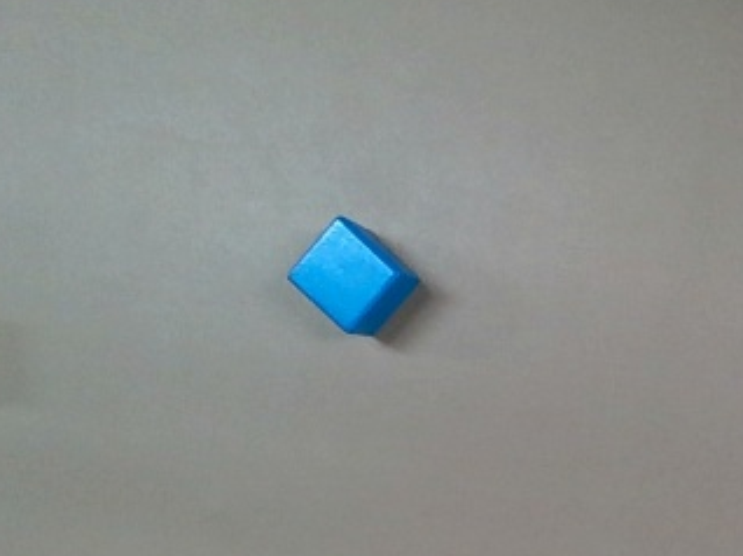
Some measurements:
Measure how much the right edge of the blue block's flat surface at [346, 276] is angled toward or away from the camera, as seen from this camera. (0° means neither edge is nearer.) 17 degrees toward
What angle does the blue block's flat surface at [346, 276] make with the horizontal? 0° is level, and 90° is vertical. 1 degree
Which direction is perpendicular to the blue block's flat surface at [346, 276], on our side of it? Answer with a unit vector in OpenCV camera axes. x=-0.27, y=-0.10, z=-0.96
